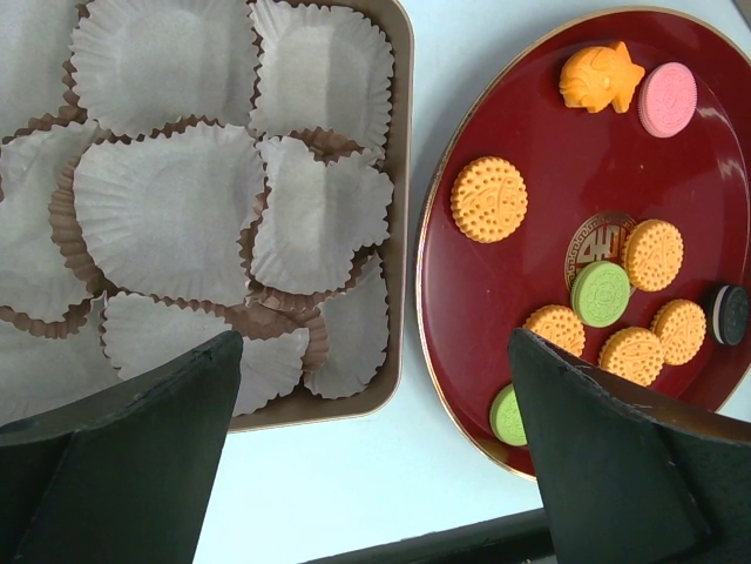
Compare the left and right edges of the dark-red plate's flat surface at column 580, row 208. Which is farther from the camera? Right
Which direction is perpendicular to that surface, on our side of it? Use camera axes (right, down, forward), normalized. [0.32, 0.20, -0.93]
